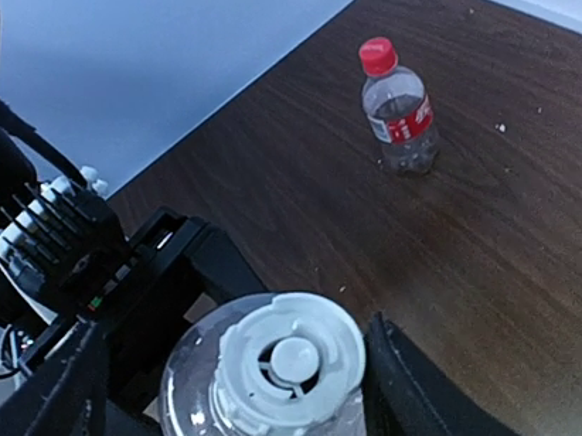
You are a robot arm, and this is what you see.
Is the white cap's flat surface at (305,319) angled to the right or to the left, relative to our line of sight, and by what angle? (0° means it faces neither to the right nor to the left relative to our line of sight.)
to the right by 8°
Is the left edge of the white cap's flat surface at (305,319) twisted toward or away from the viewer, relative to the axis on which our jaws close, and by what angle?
toward the viewer by 1°
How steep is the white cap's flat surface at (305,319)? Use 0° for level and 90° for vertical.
34°
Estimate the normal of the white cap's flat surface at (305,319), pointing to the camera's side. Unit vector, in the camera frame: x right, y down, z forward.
x=0.12, y=-0.28, z=-0.95
